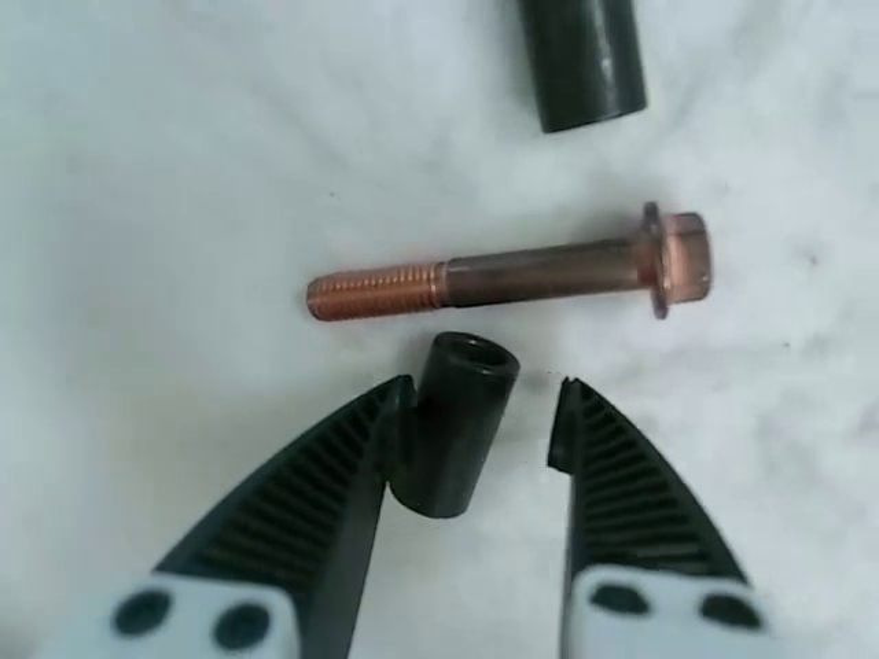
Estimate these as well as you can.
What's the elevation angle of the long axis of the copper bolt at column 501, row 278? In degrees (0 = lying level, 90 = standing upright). 5 degrees
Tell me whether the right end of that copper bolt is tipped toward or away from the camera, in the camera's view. toward
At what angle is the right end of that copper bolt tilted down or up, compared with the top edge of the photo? up by 6 degrees
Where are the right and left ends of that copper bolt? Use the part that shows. column 710, row 254 and column 306, row 299
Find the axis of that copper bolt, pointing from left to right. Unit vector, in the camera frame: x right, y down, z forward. x=0.95, y=-0.09, z=-0.29
